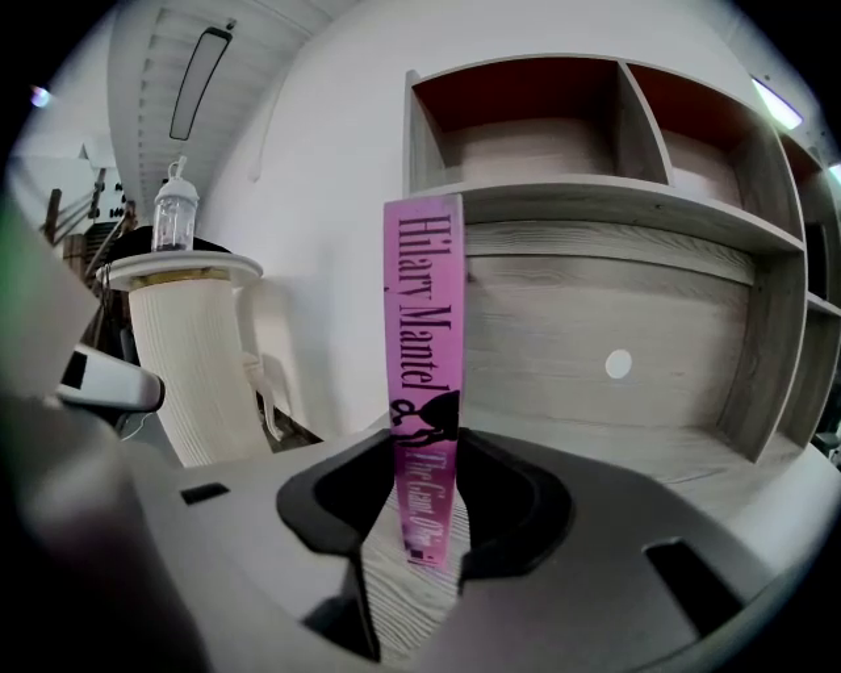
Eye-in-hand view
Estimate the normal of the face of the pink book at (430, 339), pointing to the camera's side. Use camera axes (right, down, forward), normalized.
x=-0.22, y=0.16, z=-0.96

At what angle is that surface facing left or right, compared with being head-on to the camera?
10 deg left

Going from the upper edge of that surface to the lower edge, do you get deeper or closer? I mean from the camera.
deeper

